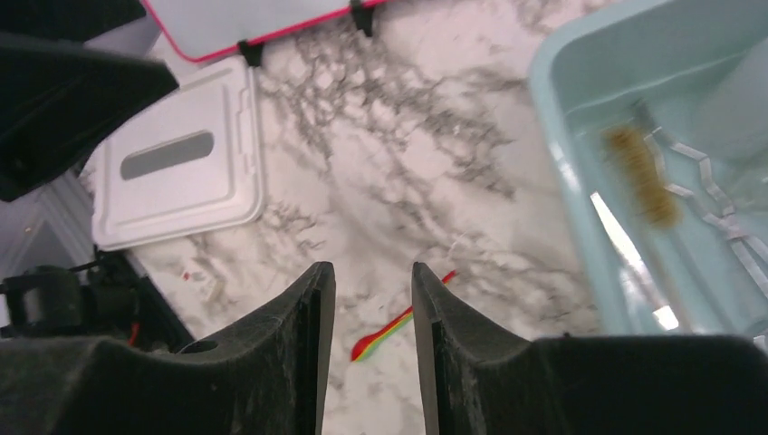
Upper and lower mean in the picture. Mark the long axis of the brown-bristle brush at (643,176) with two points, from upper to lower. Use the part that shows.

(620,126) and (667,228)

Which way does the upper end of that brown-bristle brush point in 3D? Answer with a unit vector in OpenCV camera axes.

[-0.32, -0.93, 0.18]

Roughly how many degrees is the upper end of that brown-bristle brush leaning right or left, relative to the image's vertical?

25 degrees left

